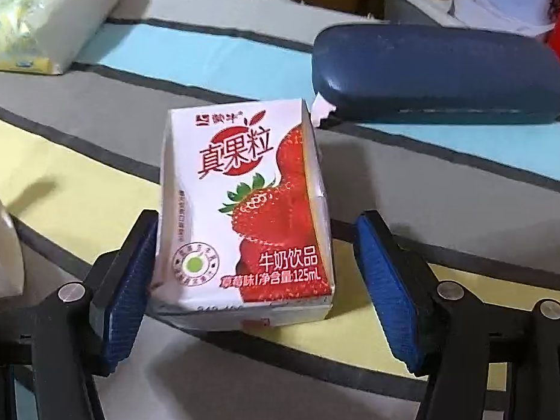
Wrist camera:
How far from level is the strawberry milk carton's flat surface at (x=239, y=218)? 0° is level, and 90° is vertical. 5°
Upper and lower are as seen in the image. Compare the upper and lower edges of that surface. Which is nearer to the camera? The lower edge
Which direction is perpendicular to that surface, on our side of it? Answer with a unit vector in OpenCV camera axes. (-0.04, -0.42, -0.91)
